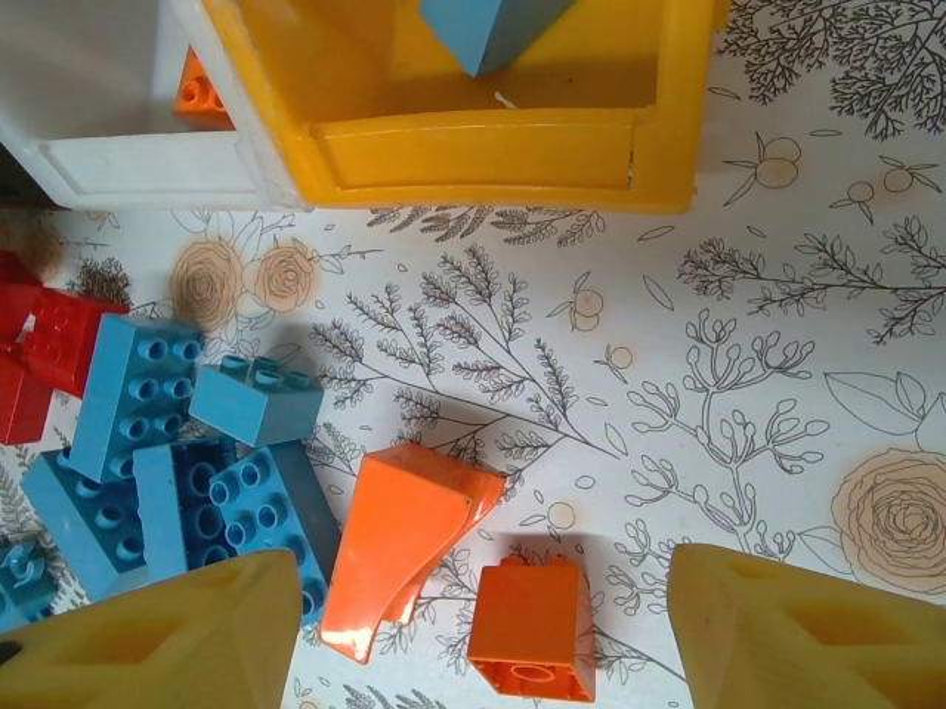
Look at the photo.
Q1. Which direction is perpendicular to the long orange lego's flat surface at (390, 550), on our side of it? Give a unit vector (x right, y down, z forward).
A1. (-0.35, -0.01, -0.94)

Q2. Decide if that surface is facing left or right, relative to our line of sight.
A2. Left.

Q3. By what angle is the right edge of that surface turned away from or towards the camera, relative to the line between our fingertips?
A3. Towards the camera by 20°.

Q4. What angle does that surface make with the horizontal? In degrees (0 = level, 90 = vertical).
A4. 0°.

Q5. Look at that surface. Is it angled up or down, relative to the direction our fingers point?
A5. Up.

